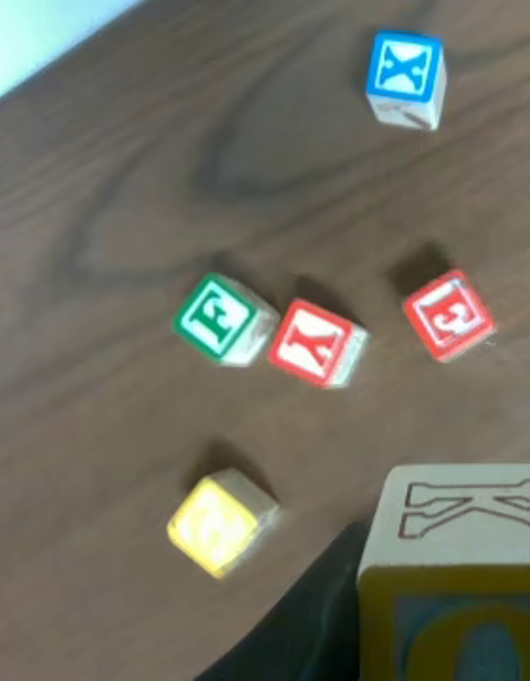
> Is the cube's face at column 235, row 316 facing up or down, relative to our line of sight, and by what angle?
8° up
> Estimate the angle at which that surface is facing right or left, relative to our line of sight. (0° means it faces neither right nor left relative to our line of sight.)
29° left
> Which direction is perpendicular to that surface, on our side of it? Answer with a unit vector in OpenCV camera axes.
x=-0.44, y=-0.08, z=-0.89
